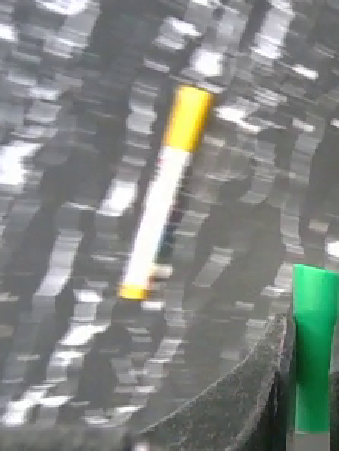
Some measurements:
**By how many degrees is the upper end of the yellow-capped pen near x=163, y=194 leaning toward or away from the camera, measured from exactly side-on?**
7° away

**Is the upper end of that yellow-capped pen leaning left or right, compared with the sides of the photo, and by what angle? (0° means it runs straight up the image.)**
18° right

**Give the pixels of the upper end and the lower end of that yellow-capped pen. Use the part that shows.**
x=197, y=88 and x=128, y=299

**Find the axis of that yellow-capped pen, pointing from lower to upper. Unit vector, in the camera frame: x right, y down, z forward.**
[0.30, -0.95, 0.08]

